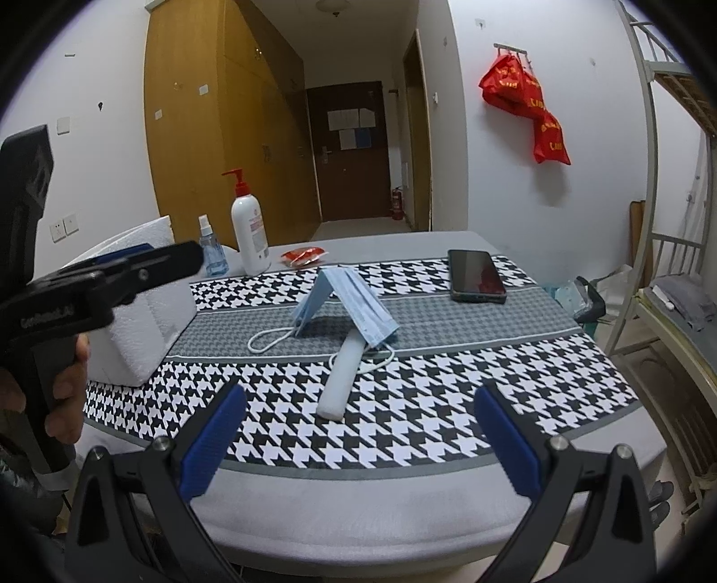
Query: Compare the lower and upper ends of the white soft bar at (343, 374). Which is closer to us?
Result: Lower
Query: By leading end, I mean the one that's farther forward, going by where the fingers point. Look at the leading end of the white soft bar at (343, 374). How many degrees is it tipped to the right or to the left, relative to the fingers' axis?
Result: 13° right
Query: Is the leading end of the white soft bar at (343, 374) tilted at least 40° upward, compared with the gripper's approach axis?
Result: Nope
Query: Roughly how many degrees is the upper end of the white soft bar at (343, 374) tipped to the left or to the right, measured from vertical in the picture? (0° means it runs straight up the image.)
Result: 20° right
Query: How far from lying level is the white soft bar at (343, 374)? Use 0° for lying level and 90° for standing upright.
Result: 1°
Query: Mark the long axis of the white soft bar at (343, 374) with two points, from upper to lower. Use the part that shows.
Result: (359, 329) and (326, 419)
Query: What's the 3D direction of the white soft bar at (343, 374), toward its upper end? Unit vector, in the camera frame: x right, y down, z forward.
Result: x=0.21, y=-0.48, z=0.85
